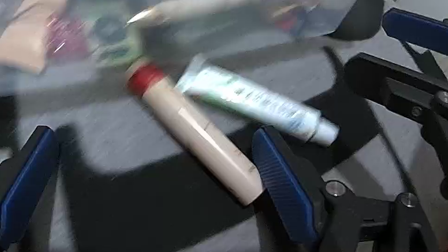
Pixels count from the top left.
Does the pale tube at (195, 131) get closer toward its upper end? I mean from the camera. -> No.
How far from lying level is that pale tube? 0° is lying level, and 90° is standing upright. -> 1°.
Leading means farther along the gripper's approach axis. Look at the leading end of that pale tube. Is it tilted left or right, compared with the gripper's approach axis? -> Left.
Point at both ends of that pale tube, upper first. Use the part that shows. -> (131, 66) and (259, 195)
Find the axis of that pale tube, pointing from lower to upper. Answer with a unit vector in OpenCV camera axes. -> [-0.71, -0.69, 0.11]
